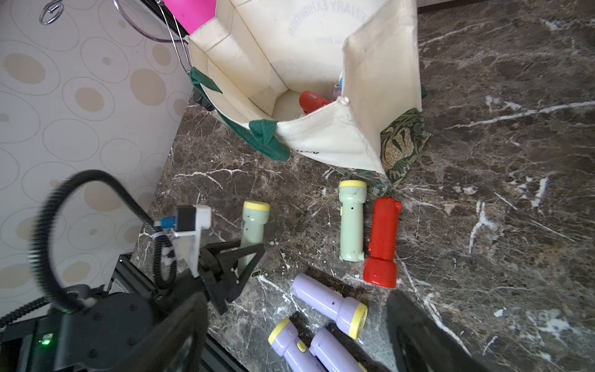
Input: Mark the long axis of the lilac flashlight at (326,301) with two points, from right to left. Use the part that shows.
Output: (363,326) and (294,280)
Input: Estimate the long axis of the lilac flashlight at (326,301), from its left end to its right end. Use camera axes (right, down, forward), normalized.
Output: (0.77, 0.22, -0.60)
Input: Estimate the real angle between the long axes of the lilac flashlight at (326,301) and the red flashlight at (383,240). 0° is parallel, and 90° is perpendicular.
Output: 79 deg
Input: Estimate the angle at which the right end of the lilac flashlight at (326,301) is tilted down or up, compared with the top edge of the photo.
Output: 33 deg down
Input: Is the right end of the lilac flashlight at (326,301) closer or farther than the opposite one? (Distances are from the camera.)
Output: closer
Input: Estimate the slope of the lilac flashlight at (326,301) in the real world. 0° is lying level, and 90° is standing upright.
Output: 6 deg
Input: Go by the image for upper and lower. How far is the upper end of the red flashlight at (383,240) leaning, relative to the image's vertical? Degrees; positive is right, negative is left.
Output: 6
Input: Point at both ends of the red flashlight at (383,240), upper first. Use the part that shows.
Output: (387,197) and (379,285)
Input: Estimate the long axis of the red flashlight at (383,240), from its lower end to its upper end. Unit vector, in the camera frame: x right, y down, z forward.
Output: (0.22, -0.94, 0.27)
